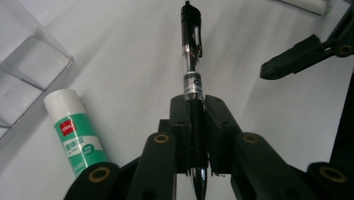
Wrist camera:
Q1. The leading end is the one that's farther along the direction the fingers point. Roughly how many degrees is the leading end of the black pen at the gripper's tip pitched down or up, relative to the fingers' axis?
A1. 49° up

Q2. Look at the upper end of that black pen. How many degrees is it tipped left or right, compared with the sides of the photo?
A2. 4° left

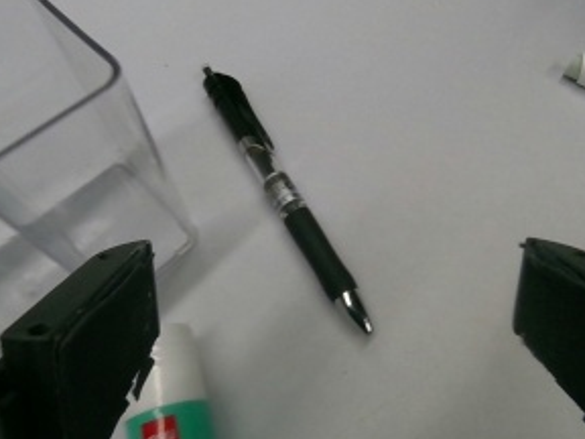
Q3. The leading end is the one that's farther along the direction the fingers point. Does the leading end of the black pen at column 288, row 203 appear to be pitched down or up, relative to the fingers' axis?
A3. up

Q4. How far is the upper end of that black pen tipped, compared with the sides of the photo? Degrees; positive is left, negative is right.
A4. 30

